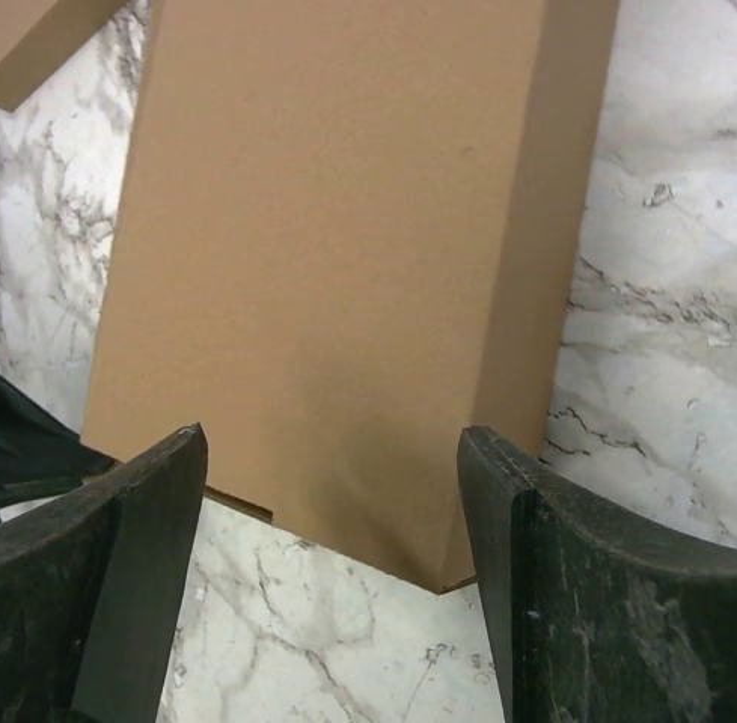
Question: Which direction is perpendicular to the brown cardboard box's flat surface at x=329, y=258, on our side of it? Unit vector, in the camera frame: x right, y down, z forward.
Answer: (-0.56, -0.10, -0.82)

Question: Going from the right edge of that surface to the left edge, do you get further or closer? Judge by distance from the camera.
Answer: Further

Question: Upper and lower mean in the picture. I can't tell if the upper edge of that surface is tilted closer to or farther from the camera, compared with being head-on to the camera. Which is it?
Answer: Farther from the camera

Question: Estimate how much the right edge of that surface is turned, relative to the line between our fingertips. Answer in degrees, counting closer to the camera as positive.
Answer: 36

